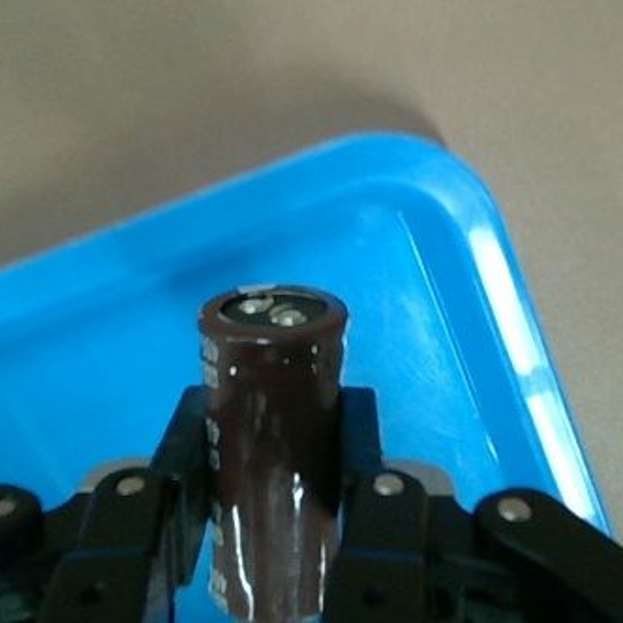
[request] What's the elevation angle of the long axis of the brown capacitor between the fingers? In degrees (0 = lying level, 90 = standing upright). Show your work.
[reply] Ends: upper [273, 286]; lower [272, 622]
Axis, lower to upper (right, down, forward): (0.01, -0.95, -0.30)
Up: (0.00, 0.33, -0.94)
Result: 2 degrees
